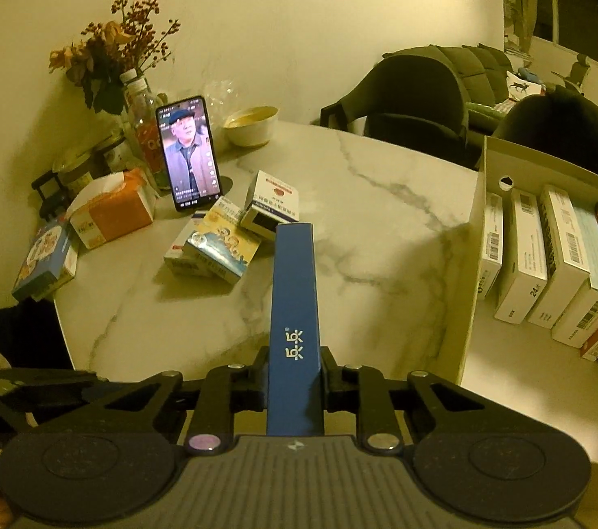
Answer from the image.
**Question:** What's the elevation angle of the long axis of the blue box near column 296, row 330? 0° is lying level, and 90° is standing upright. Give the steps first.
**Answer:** Ends: lower column 295, row 436; upper column 296, row 223
Axis, upper to lower (right, down, forward): x=0.00, y=0.67, z=-0.74
Up: x=-0.14, y=-0.69, z=-0.71
Result: 4 degrees.

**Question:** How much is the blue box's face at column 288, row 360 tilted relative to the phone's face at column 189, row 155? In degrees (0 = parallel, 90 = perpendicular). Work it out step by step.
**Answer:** Normal (right, down, forward): x=-0.01, y=-0.76, z=-0.65
Other normal: x=0.08, y=0.38, z=-0.92
Result: 71 degrees.

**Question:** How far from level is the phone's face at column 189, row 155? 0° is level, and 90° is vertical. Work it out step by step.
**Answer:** Normal (right, down, forward): x=0.08, y=0.38, z=-0.92
Up: x=-0.14, y=-0.69, z=-0.71
Result: 67 degrees.

